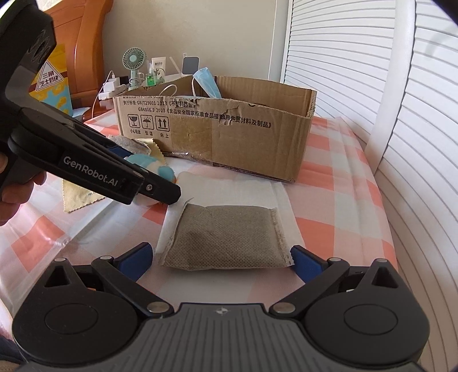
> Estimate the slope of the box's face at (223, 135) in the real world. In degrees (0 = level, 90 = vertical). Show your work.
Normal (right, down, forward): [-0.37, 0.54, -0.76]
Up: [0.04, -0.80, -0.60]
Result: 90 degrees.
